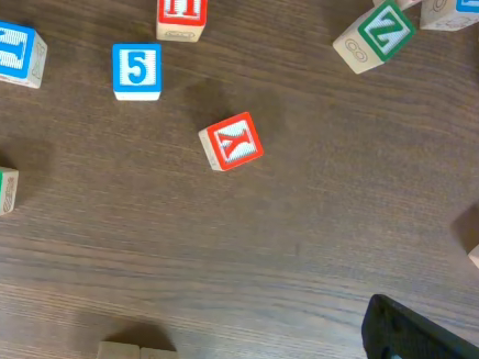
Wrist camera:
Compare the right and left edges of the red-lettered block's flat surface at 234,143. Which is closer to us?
The left edge.
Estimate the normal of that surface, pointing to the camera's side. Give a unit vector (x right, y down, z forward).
x=0.24, y=0.05, z=-0.97
